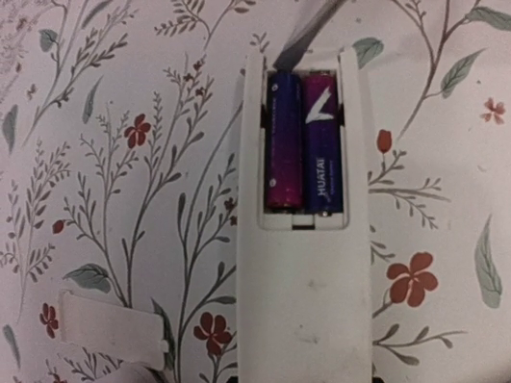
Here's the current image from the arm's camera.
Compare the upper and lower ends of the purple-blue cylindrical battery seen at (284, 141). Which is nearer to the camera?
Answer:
lower
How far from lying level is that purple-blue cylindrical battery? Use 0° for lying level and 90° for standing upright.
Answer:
7 degrees
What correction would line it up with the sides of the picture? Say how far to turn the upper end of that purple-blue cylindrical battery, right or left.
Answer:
turn it 1 degree left
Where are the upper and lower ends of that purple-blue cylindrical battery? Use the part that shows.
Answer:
(285, 71) and (283, 210)
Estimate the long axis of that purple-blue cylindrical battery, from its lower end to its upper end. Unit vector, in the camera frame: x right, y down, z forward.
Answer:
x=0.03, y=-0.96, z=0.28
